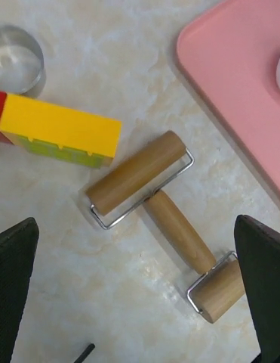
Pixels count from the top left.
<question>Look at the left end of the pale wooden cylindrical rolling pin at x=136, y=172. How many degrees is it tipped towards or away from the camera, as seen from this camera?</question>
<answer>towards the camera by 11°</answer>
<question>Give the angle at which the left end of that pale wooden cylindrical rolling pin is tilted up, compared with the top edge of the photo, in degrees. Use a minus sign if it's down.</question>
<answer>-37</answer>
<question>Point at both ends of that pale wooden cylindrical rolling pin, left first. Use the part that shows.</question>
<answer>x=93, y=205 and x=179, y=138</answer>
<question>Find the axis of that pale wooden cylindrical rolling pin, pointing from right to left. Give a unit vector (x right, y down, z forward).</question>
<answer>[-0.78, 0.60, -0.18]</answer>
